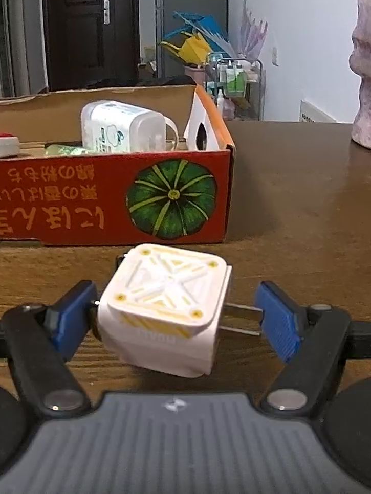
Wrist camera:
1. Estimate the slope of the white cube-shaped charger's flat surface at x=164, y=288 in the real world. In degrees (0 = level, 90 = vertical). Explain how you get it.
Normal (right, down, forward): [0.03, -0.79, -0.61]
Up: [0.01, -0.82, -0.57]
Result: 4°
